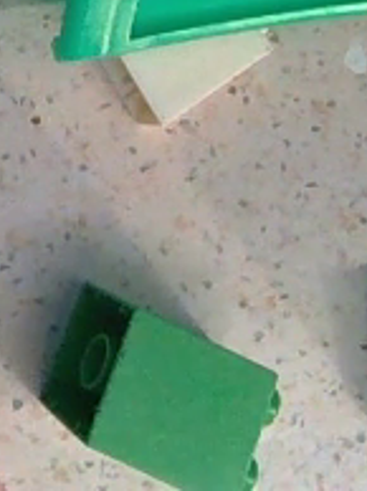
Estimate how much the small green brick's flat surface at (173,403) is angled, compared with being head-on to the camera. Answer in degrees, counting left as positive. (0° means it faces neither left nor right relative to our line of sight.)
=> -26
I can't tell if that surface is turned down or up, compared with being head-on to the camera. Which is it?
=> Down
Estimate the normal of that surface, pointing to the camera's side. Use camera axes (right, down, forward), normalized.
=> x=0.43, y=0.13, z=-0.89
